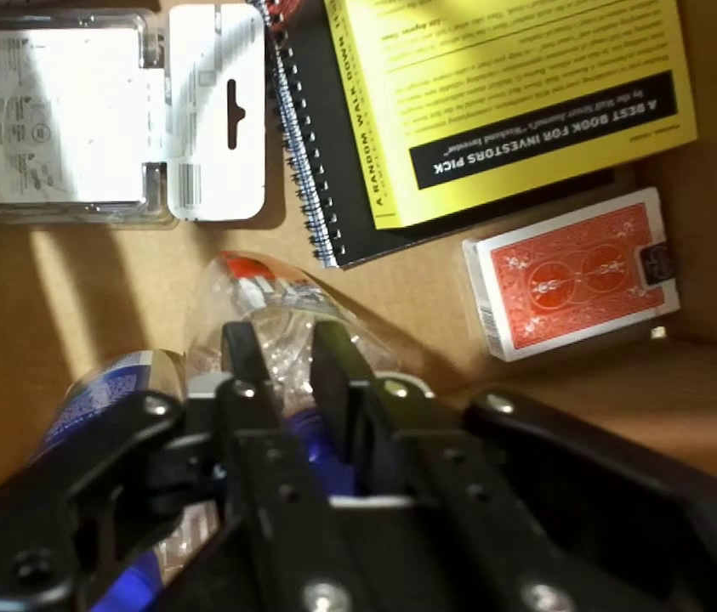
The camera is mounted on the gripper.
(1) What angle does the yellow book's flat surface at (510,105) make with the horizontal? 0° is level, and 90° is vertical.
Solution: 3 degrees
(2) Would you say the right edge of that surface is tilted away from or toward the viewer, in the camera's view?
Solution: away
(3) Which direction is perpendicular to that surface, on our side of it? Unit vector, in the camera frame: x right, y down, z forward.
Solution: [0.26, 0.12, -0.96]
